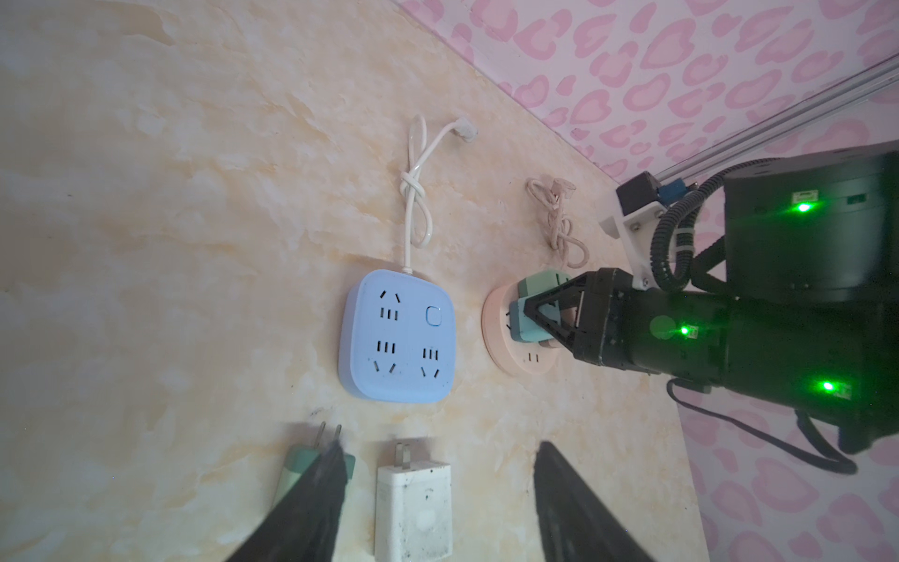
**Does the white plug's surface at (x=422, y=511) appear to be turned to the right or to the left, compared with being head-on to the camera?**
to the right

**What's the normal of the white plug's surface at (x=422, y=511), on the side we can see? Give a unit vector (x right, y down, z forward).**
[0.60, -0.28, -0.75]

